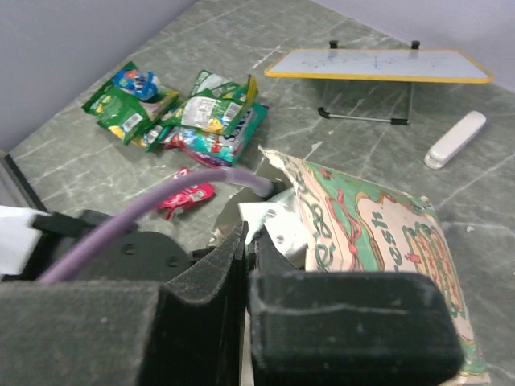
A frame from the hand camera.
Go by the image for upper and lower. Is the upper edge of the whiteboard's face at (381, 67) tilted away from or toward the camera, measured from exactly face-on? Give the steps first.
Normal (right, down, forward): (-0.05, -0.84, -0.54)
Result: Away from the camera.
